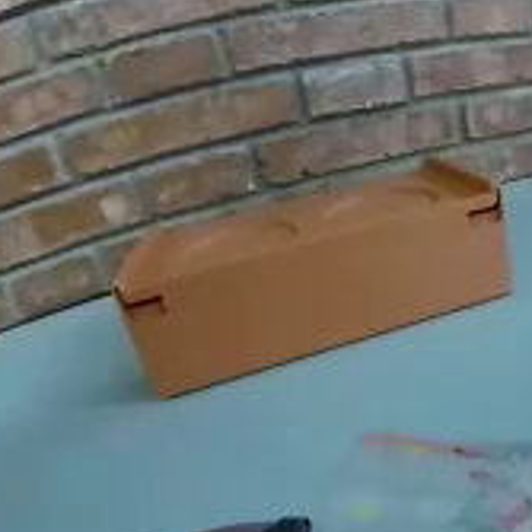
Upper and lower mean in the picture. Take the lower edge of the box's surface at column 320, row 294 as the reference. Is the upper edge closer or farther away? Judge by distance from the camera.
Closer
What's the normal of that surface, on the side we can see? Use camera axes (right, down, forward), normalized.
(0.02, 0.30, -0.95)
